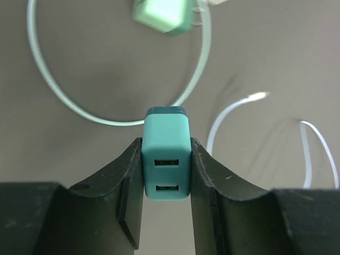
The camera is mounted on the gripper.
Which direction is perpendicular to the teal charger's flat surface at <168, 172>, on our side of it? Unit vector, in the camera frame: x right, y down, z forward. (0.02, 0.46, -0.89)
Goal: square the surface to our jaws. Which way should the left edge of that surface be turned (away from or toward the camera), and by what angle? Turn it away from the camera by 1 deg.
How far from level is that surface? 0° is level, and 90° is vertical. 38 deg.
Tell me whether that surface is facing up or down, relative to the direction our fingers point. Up.
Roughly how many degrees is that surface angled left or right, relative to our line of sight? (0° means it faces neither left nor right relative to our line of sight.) Right by 1 deg.
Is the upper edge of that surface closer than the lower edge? Yes.
